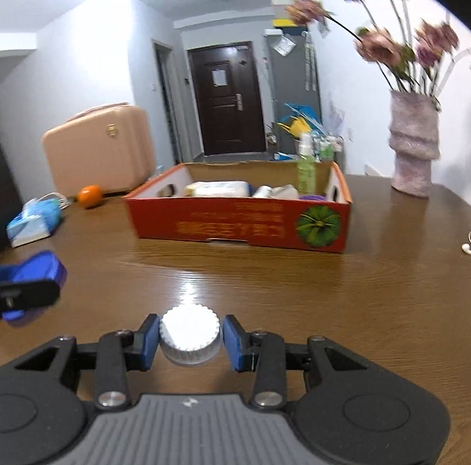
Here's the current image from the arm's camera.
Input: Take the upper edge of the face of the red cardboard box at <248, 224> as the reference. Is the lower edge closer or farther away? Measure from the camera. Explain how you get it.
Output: Normal (right, down, forward): x=-0.26, y=0.49, z=-0.83
Result: farther away
